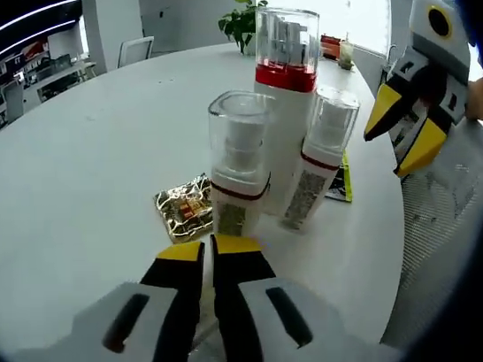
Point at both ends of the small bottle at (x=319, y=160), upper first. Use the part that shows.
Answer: (x=339, y=88) and (x=288, y=227)
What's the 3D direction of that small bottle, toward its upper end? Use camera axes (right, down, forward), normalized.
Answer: [0.07, -0.70, -0.71]
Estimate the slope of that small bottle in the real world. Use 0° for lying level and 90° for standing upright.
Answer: 89°
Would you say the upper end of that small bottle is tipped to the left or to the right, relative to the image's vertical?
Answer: Right
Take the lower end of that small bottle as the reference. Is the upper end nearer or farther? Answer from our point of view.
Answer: Nearer
